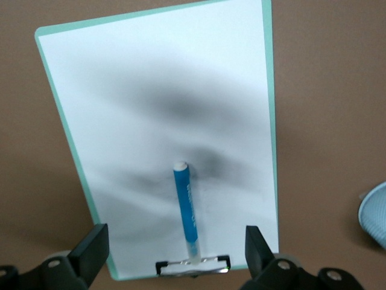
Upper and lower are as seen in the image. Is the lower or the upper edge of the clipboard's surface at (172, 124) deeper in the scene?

Lower

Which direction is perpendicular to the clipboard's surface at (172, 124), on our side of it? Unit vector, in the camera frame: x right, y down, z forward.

[-0.02, 0.30, -0.95]

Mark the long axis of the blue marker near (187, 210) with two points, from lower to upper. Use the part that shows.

(195, 264) and (179, 162)

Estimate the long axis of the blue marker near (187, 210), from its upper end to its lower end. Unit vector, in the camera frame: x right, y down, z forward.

[0.12, 0.93, 0.34]

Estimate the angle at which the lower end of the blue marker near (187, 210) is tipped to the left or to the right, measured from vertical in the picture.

9 degrees right

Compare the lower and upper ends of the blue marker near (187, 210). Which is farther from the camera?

Lower

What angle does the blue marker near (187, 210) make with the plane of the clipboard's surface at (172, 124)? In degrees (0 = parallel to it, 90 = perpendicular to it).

2 degrees

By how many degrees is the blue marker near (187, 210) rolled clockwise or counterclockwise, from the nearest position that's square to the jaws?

6 degrees CCW

